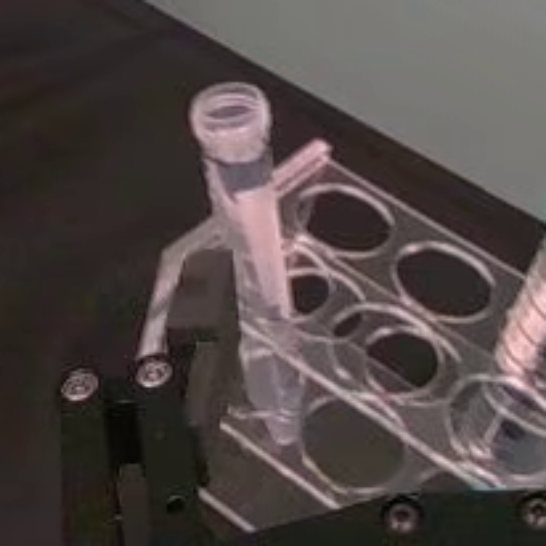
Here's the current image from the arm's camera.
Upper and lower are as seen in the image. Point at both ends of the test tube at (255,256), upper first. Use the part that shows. (226,83) and (287,444)
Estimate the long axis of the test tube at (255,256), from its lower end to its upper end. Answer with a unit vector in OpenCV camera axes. x=-0.14, y=-0.73, z=-0.67
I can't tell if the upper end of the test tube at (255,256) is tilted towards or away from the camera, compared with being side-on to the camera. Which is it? Towards
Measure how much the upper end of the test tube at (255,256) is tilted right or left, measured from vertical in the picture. Left by 10°
